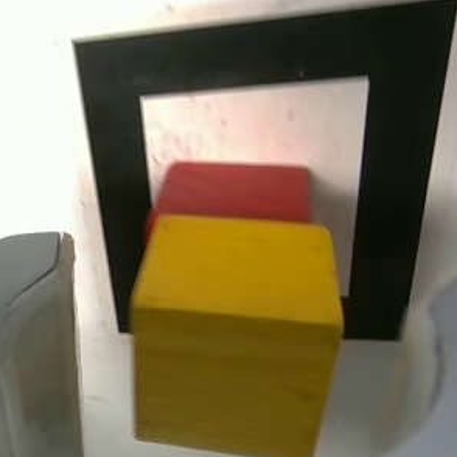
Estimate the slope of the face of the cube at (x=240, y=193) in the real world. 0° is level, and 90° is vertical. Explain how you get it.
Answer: Normal (right, down, forward): x=0.06, y=-0.88, z=-0.46
Up: x=-0.05, y=0.48, z=-0.88
Result: 89 deg
